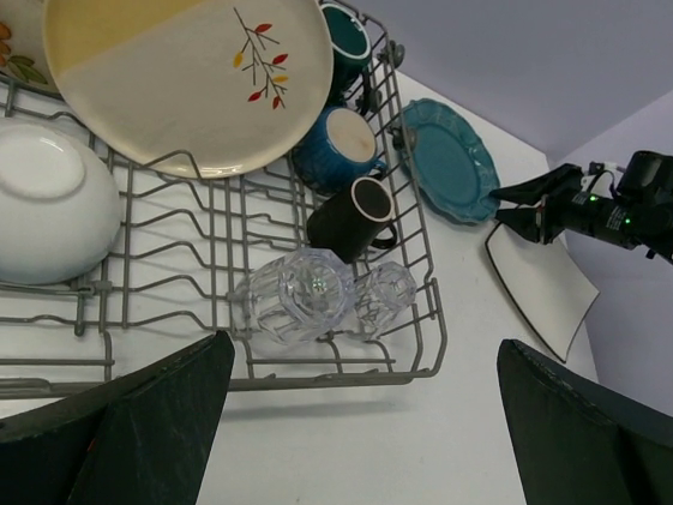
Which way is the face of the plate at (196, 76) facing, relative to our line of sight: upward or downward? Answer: downward
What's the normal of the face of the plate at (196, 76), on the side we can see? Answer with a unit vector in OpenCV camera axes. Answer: [0.26, 0.72, -0.65]
